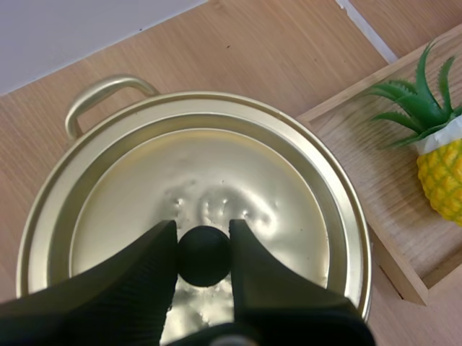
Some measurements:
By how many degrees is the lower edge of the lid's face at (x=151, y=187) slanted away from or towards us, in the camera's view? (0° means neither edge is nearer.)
7 degrees towards us
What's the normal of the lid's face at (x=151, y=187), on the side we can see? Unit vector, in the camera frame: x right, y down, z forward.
x=0.02, y=-0.17, z=-0.99
